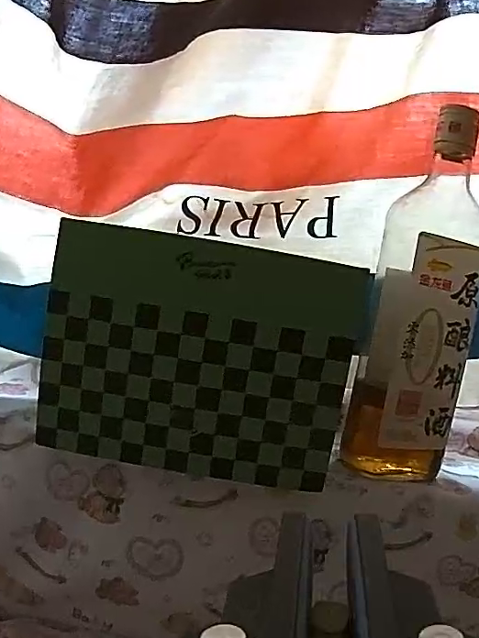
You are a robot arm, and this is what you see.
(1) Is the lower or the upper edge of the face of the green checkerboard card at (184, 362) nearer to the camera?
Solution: the upper edge
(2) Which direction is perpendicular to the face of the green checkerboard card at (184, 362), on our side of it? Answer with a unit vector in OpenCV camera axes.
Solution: (-0.02, 0.12, -0.99)
